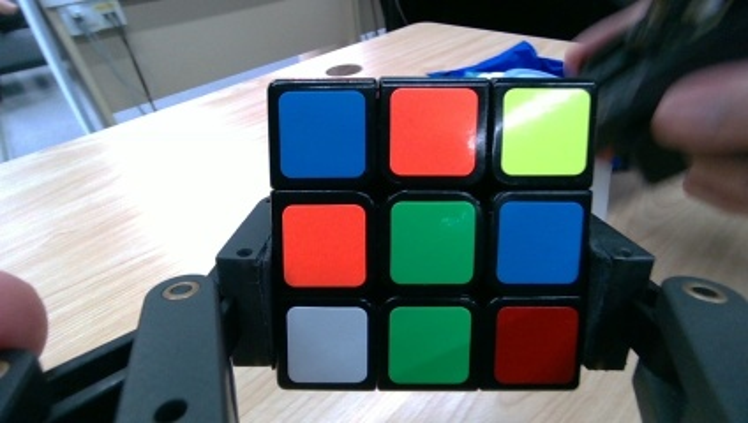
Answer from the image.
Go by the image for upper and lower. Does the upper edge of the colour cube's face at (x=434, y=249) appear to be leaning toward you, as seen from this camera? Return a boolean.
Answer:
True
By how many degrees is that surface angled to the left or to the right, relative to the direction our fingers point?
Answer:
3 degrees left
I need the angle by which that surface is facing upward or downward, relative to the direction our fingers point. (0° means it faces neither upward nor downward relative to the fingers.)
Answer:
12 degrees up
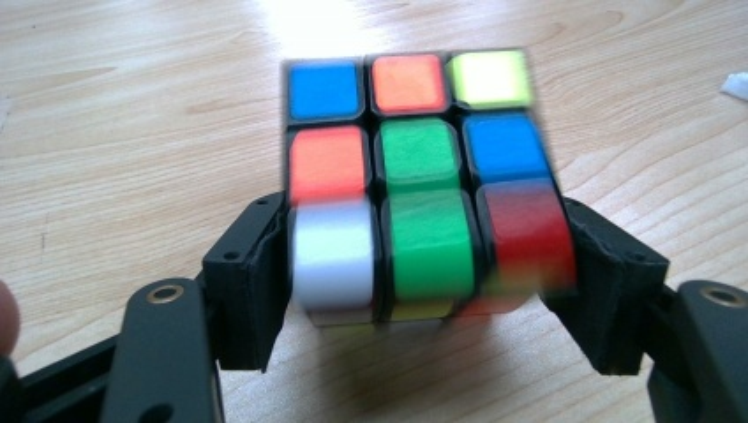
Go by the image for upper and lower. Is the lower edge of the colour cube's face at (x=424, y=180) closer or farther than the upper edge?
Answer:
Closer
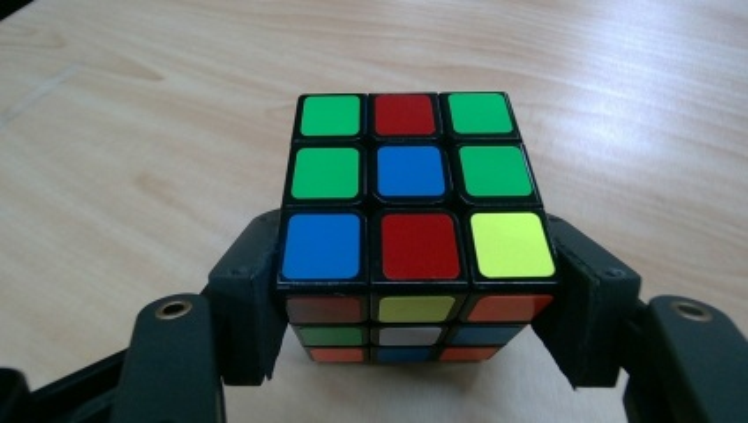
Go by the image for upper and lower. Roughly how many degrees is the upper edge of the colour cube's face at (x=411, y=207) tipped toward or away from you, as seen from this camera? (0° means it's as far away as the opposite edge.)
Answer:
32 degrees away
